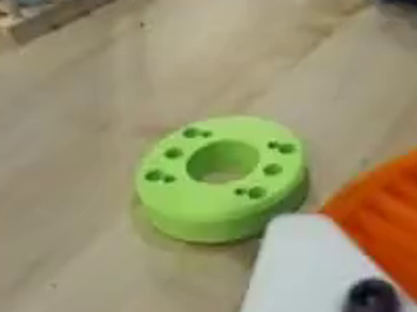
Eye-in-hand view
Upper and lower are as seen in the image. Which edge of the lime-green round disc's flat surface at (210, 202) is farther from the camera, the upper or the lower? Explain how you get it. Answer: Normal (right, down, forward): x=-0.17, y=-0.78, z=-0.60
Result: The upper edge.
